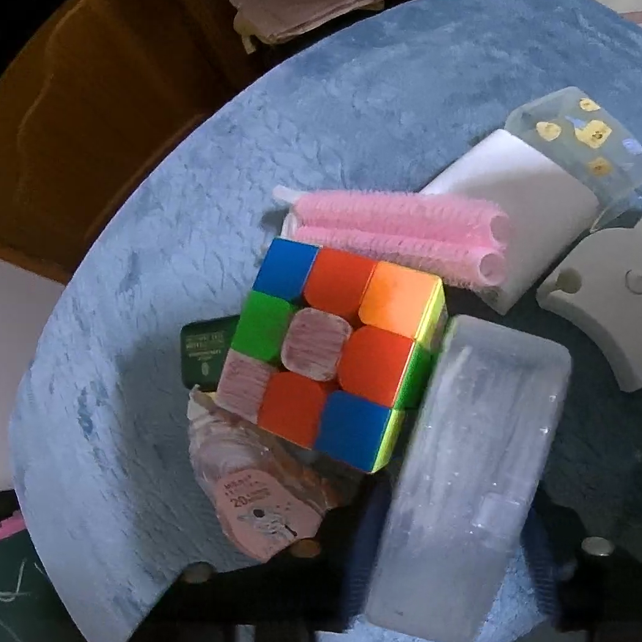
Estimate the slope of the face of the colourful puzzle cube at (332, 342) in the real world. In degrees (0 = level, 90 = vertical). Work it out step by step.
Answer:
Normal (right, down, forward): (-0.38, -0.23, -0.90)
Up: (-0.36, -0.23, -0.91)
Result: 1 degree.
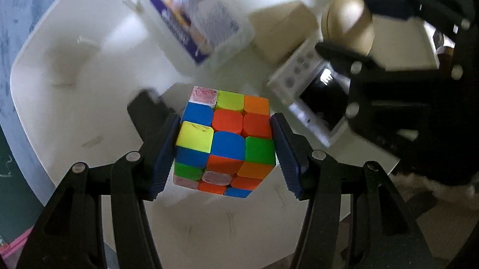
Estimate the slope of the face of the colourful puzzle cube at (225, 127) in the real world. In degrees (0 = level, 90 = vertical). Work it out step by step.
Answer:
Normal (right, down, forward): (0.24, -0.59, -0.77)
Up: (0.09, 0.29, -0.95)
Result: 54 degrees.
